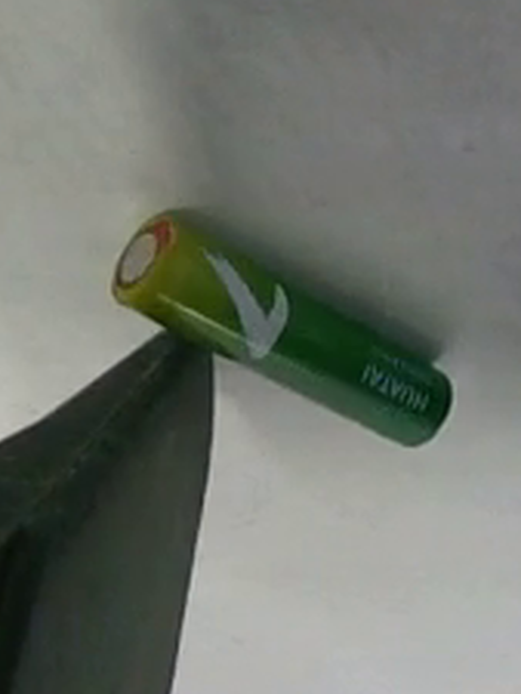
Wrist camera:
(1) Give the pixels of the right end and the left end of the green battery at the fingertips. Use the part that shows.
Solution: [444, 419] and [126, 245]
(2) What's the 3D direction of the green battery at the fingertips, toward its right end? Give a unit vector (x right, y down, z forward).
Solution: [0.78, 0.42, 0.47]
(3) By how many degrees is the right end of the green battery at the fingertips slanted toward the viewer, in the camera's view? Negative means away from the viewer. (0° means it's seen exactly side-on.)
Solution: -30
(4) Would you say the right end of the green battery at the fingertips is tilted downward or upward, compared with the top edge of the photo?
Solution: down
